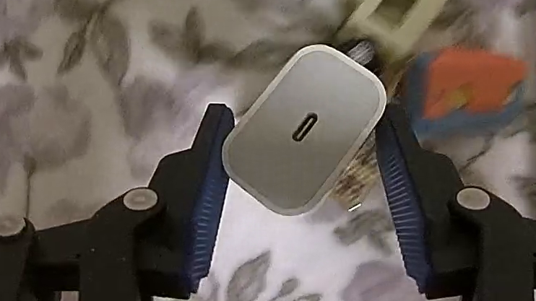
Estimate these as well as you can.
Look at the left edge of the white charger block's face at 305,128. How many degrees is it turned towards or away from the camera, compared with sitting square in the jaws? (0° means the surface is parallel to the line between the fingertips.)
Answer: 1° away from the camera.
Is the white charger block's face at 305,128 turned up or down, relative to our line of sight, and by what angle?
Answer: 6° up.
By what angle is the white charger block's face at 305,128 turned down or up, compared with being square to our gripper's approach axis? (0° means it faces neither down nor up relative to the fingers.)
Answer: 38° up.
